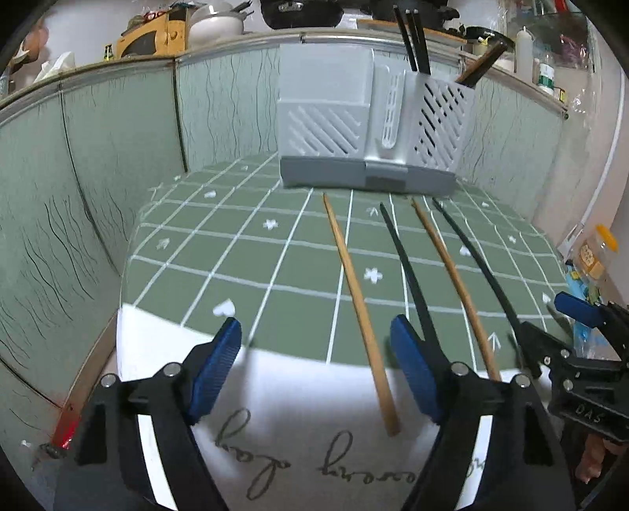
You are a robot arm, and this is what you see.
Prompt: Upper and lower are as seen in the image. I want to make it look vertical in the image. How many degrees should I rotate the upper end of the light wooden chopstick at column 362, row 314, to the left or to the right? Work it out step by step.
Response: Ends: upper column 324, row 193; lower column 394, row 435
Result: Turn it right by 16°.

